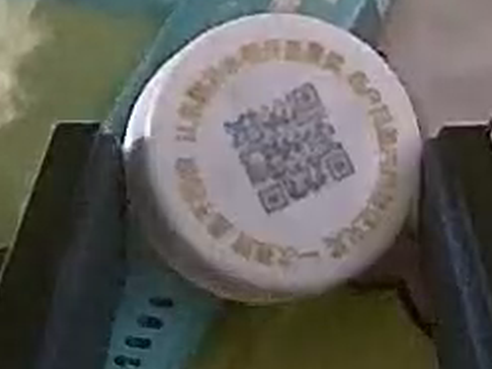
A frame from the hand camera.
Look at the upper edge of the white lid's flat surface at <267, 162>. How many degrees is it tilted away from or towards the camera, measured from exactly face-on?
11° away from the camera
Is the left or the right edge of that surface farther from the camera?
the right edge
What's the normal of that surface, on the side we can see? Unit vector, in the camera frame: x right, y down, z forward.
x=0.18, y=-0.17, z=-0.97
